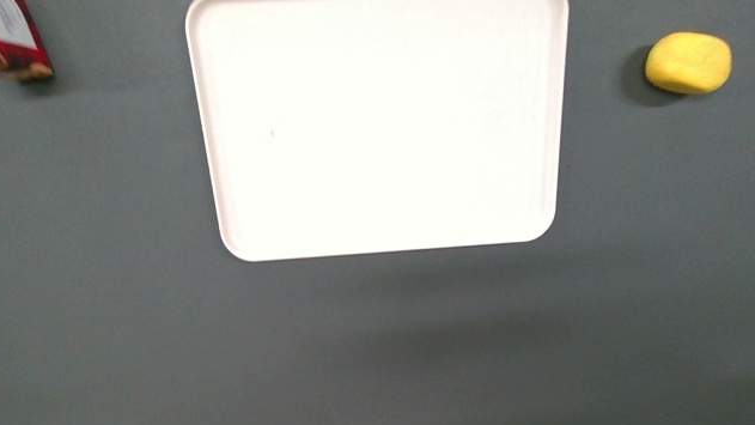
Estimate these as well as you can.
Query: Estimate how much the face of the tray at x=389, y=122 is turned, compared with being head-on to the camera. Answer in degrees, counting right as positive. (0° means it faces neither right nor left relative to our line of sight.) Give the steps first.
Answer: Normal (right, down, forward): (0.05, 0.15, -0.99)
Result: 4
